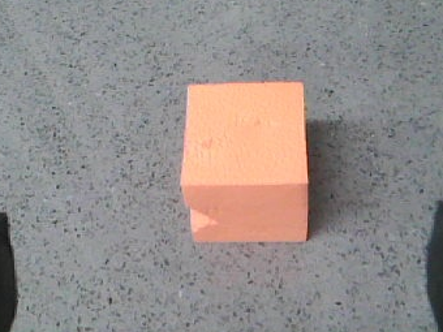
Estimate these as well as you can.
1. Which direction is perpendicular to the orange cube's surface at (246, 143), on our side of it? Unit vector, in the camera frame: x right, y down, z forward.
(-0.08, -0.53, -0.84)
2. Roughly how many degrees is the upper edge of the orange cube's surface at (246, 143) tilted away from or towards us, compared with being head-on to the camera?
34 degrees away.
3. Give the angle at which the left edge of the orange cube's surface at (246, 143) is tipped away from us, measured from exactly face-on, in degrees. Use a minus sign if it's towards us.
3
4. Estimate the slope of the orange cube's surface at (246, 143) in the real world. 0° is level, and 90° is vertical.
1 degree.
